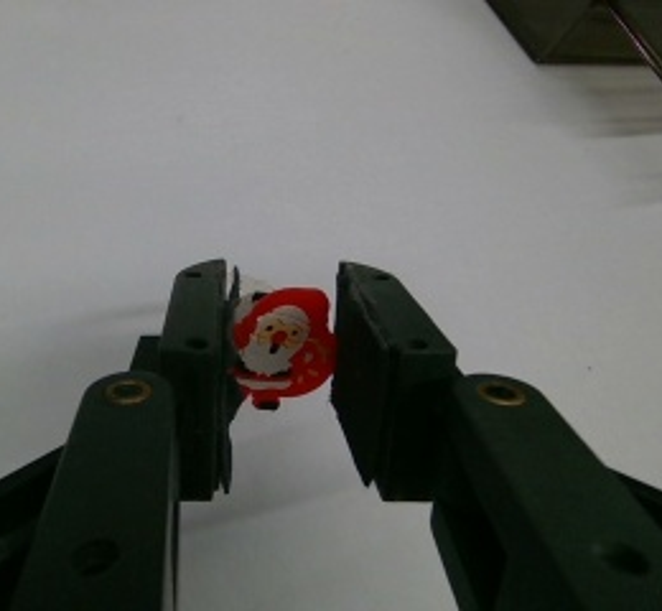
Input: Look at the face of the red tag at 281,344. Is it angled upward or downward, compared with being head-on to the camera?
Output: Downward
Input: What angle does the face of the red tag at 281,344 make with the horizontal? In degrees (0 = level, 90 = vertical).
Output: 42°
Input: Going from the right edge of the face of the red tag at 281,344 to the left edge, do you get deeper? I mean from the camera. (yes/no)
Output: No
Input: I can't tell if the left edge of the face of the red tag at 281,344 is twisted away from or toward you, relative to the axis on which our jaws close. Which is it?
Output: Toward me
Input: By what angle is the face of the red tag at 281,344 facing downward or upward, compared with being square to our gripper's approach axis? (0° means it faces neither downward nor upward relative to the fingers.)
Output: 6° upward
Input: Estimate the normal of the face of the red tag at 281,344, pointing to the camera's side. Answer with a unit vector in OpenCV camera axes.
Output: [0.29, 0.21, -0.93]
